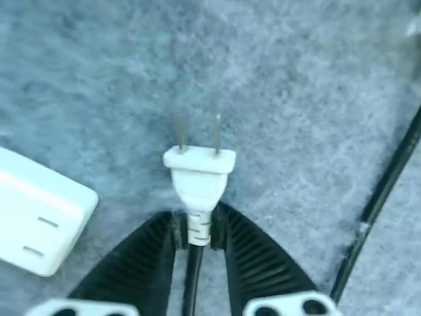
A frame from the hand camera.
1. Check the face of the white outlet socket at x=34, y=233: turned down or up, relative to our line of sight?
Down
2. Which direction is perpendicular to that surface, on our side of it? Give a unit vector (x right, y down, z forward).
x=0.10, y=0.21, z=-0.97
